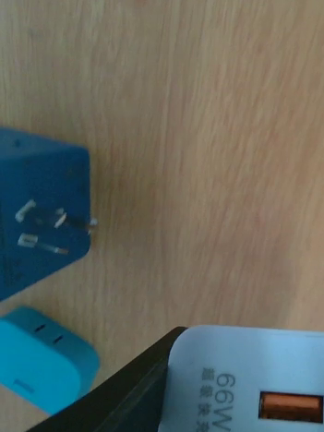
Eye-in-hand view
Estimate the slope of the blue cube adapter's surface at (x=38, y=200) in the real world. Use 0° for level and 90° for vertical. 90 degrees
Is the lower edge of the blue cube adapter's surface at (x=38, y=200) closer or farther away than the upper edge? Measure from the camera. Farther away
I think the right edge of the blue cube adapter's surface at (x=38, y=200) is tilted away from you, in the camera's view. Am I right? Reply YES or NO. YES
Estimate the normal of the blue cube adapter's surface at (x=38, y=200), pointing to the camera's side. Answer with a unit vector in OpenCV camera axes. [0.86, 0.24, -0.45]
